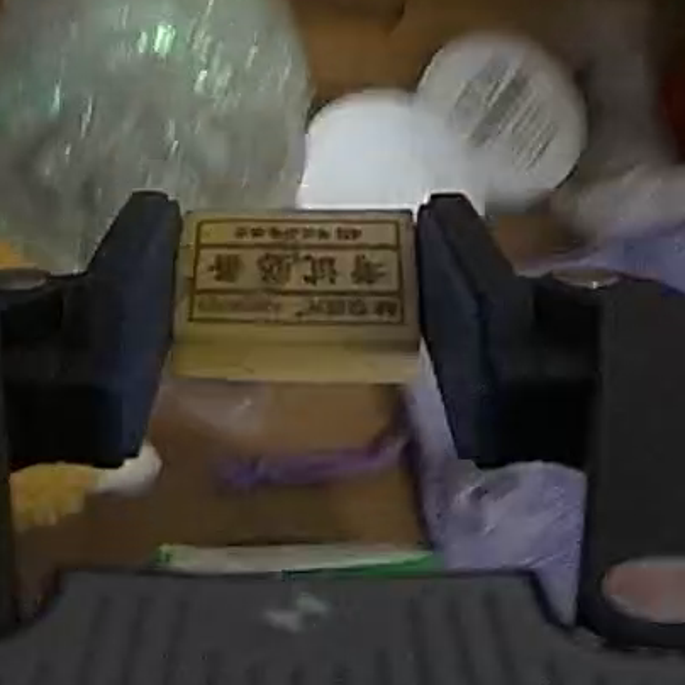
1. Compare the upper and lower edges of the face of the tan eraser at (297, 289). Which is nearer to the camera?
lower
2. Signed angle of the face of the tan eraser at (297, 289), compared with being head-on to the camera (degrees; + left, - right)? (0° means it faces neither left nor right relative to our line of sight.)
0
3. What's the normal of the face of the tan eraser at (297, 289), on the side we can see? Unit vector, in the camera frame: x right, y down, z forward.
x=0.02, y=-0.54, z=-0.84
